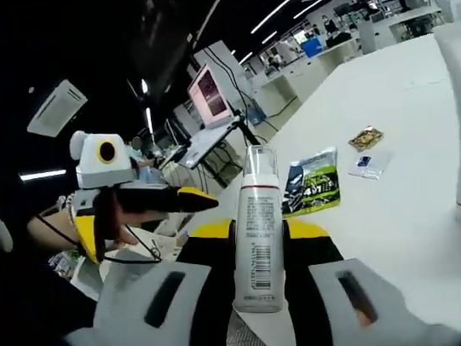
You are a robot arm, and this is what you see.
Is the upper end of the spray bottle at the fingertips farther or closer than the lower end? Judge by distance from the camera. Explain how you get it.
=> Ends: upper (259, 146); lower (258, 312)
Axis, lower to upper (right, down, forward): [0.11, -0.84, 0.54]
Result: Farther
